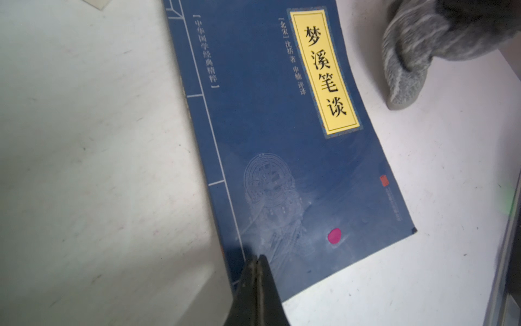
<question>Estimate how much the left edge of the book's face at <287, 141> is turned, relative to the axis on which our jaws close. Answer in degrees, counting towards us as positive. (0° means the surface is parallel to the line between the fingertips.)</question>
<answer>19</answer>
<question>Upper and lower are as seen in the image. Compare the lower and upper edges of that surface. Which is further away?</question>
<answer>Upper</answer>
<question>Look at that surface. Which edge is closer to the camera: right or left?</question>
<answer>Left</answer>
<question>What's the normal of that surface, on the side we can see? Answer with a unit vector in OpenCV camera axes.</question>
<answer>x=0.34, y=-0.17, z=-0.93</answer>
